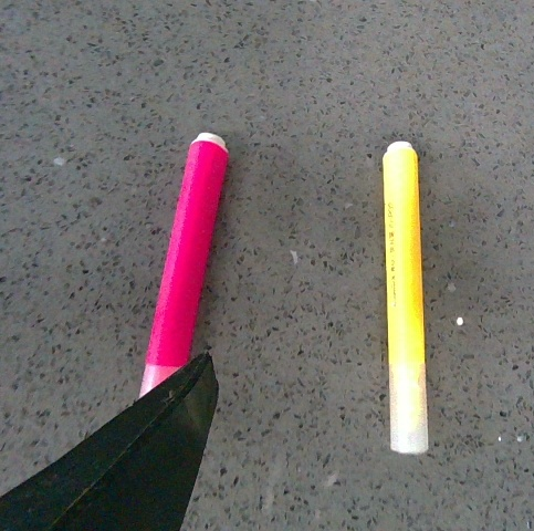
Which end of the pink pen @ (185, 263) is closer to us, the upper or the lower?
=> the lower end
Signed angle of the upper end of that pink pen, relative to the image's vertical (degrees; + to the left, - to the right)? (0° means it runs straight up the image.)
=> -11
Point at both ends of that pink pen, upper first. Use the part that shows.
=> (211, 133) and (160, 397)
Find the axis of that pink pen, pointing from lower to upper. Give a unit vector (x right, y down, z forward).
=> (0.15, -0.97, 0.18)
